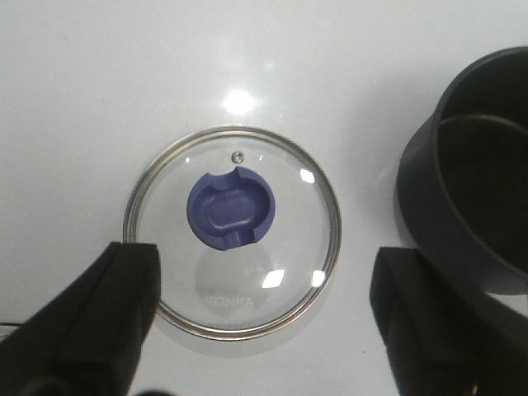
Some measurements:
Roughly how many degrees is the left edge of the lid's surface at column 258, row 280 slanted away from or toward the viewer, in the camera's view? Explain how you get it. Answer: Normal (right, down, forward): (0.05, -0.31, -0.95)
Result: Toward by 2 deg
